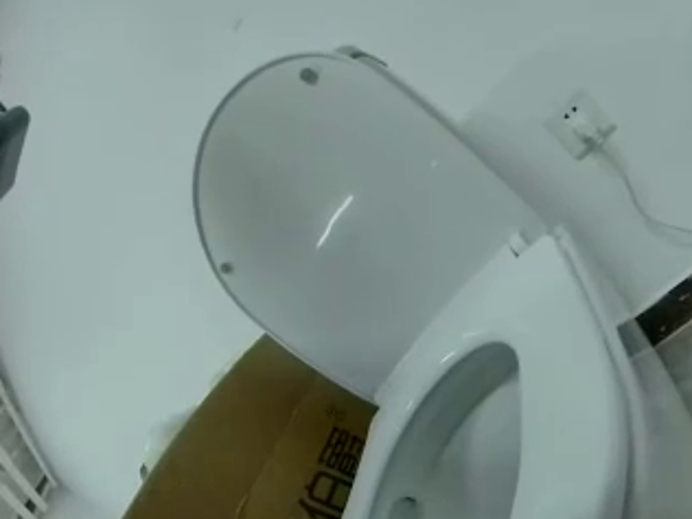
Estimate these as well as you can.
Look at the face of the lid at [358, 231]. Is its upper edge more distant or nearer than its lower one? nearer
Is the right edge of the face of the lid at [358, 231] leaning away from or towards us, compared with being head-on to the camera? towards
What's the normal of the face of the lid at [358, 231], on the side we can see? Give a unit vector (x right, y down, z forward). [-0.48, 0.28, -0.83]
